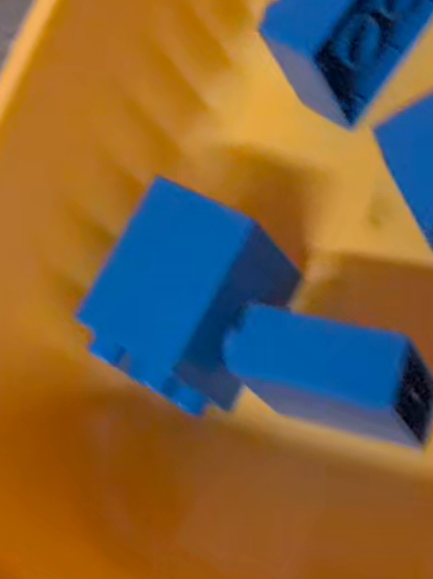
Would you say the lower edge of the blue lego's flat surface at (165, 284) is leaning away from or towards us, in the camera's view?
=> towards
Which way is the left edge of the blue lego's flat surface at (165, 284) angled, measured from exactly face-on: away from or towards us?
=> away
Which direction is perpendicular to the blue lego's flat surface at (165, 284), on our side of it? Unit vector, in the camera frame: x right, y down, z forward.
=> x=-0.45, y=-0.40, z=-0.80
